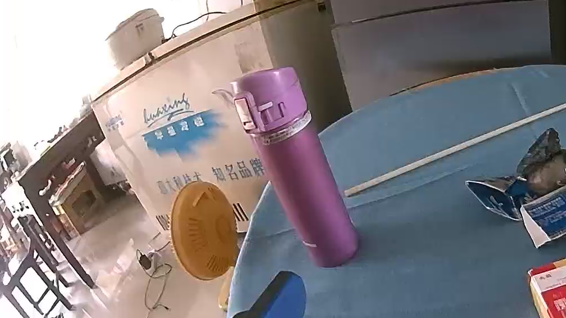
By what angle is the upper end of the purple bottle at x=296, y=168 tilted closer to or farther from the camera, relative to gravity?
4 degrees closer.
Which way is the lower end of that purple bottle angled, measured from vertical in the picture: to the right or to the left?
Right.
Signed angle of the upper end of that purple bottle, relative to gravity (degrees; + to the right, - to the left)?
-1
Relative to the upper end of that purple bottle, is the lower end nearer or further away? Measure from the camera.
Further away.
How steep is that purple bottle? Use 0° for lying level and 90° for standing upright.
86 degrees.
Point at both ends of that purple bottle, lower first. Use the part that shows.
x=344, y=263 and x=257, y=68
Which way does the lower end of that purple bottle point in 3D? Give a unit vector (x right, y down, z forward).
x=0.38, y=0.79, z=0.48
